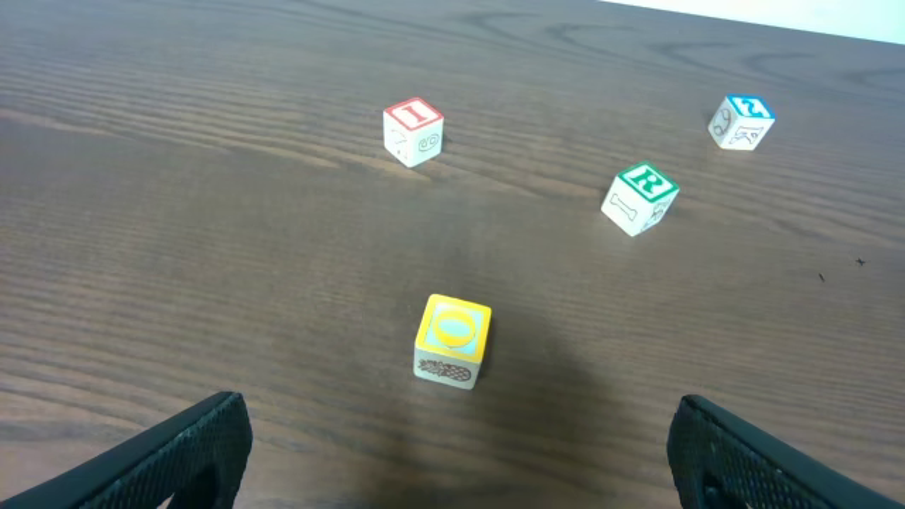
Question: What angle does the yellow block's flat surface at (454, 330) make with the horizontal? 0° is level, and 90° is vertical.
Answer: 7°

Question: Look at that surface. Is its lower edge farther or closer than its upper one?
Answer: Closer

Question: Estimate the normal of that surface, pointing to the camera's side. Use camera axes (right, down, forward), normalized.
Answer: (0.04, -0.54, -0.84)

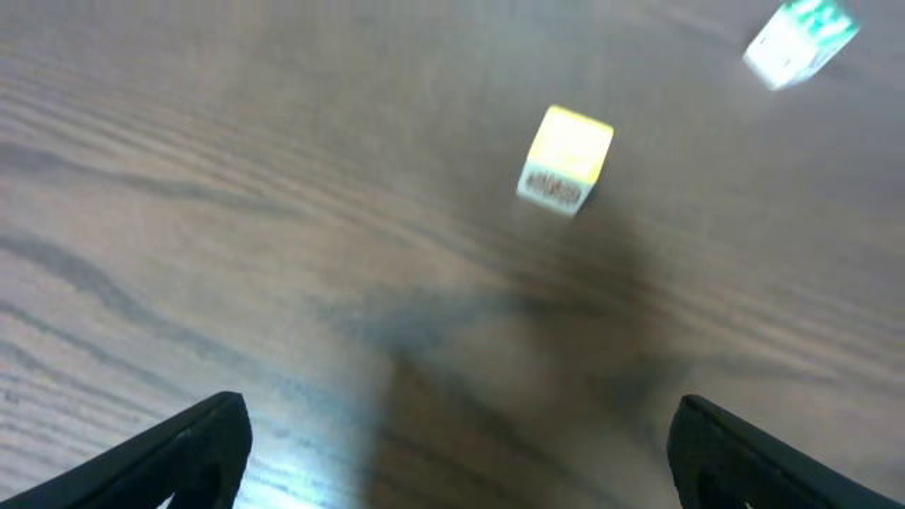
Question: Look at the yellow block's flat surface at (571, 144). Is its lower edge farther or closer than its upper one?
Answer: Closer

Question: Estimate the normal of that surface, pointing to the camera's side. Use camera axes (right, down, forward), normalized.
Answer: (-0.02, -0.28, -0.96)

